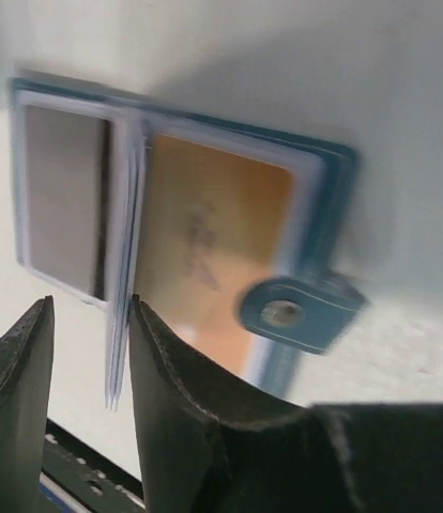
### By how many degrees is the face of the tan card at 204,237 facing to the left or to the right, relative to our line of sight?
left by 32 degrees

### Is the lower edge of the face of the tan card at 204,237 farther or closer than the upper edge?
farther

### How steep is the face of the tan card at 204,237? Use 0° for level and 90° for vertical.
1 degree

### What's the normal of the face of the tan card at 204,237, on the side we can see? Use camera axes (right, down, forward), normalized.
[-0.49, 0.31, -0.82]

